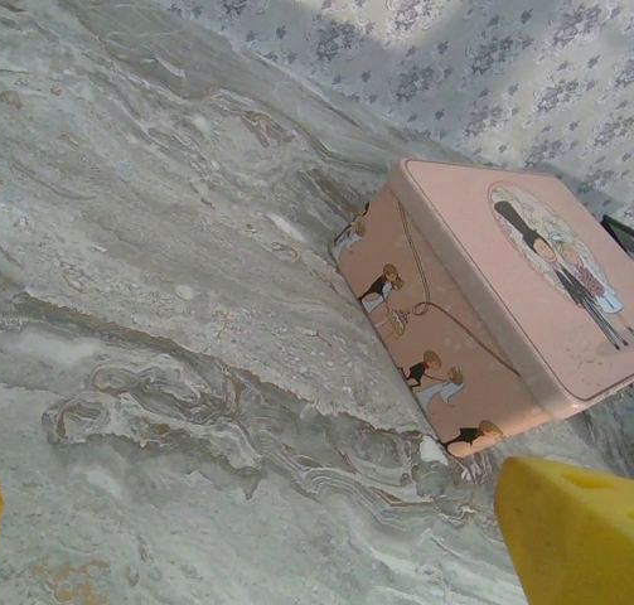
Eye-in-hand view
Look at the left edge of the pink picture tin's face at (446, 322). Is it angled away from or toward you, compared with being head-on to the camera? away
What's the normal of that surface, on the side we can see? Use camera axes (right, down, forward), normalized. x=-0.72, y=0.13, z=-0.68
